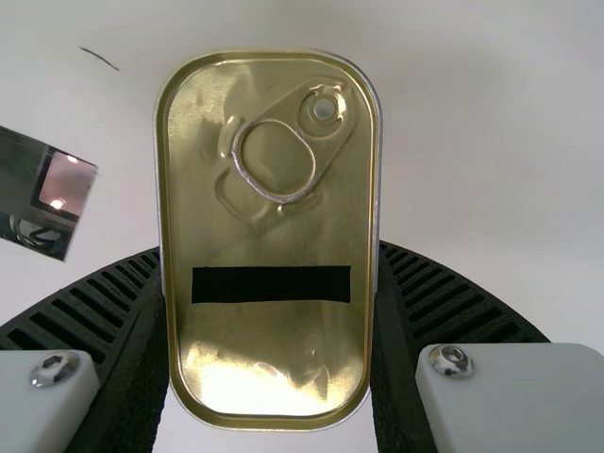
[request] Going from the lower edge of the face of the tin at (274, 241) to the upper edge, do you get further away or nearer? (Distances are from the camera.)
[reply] nearer
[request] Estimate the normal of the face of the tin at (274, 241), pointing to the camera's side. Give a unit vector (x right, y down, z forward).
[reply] x=-0.03, y=0.10, z=-0.99
